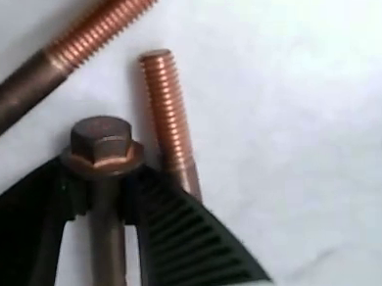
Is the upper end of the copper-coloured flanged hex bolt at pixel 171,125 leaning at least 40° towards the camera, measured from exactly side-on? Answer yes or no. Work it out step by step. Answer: Ends: upper 155,51; lower 187,202
Axis, lower to upper (right, down, forward): x=-0.18, y=-0.92, z=-0.35
Result: No.
